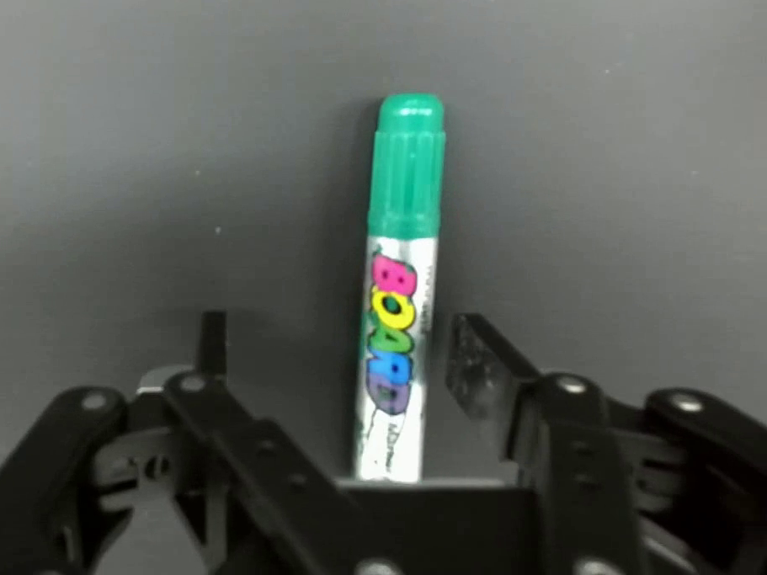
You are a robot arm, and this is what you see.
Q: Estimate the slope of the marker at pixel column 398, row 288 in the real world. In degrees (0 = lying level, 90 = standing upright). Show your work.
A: Ends: upper column 412, row 93; lower column 384, row 482
Axis, lower to upper (right, down, forward): x=0.06, y=-0.96, z=-0.26
Up: x=0.22, y=0.34, z=-0.92
Result: 5 deg
